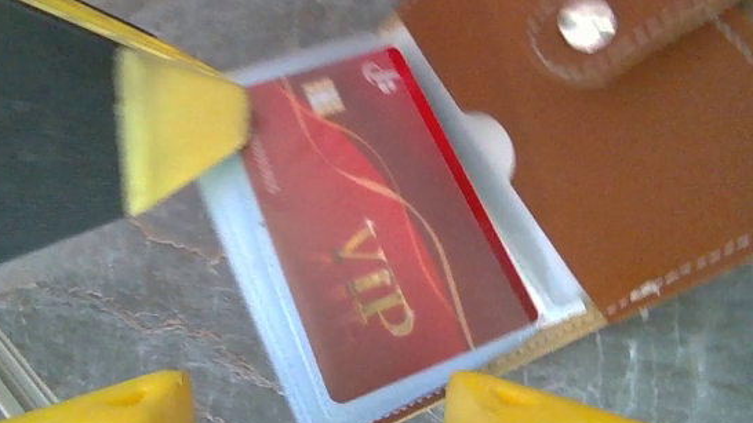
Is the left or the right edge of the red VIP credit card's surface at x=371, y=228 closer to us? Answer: The left edge.
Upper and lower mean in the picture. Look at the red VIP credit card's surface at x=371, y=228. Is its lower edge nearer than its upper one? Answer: Yes.
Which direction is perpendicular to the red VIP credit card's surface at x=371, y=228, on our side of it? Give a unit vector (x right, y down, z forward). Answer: [0.17, -0.33, -0.93]
